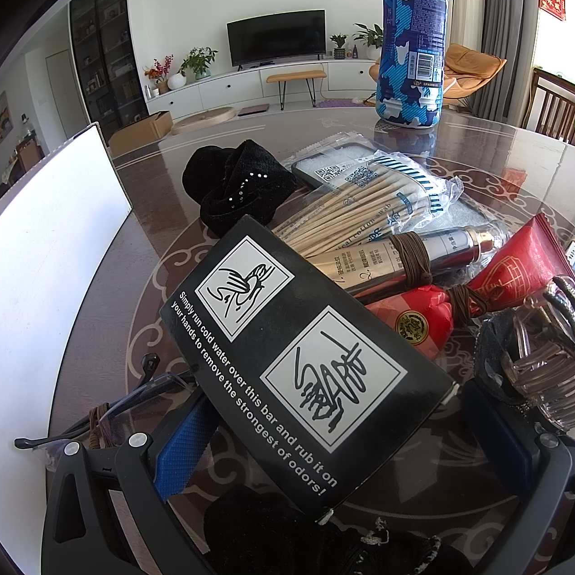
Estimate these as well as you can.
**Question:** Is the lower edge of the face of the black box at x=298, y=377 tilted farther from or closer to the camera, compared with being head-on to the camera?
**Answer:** closer to the camera

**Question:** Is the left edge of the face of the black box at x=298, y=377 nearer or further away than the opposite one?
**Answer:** further away

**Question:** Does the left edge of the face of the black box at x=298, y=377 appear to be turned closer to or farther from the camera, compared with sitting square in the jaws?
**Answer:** farther from the camera

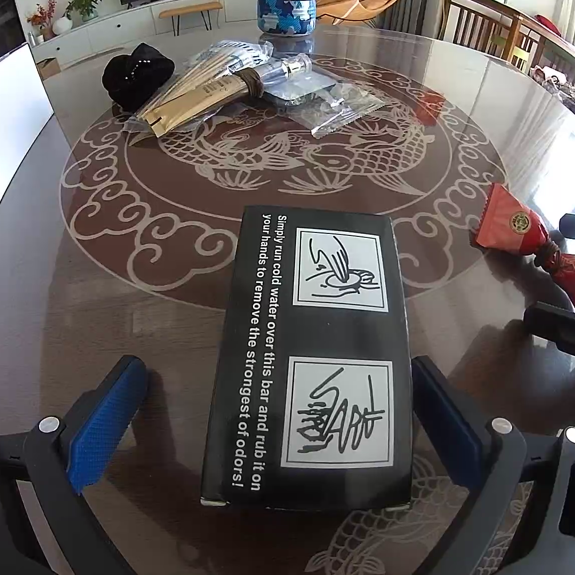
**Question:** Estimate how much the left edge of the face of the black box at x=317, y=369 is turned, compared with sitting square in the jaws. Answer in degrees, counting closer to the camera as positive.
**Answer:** -1

